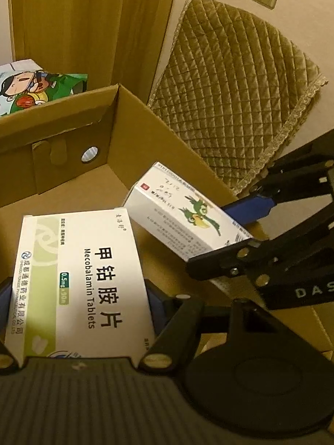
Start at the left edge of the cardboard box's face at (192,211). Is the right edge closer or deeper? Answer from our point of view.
Deeper
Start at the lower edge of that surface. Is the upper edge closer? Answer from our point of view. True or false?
False
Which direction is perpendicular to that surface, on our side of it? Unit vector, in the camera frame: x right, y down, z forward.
[0.43, -0.52, -0.74]
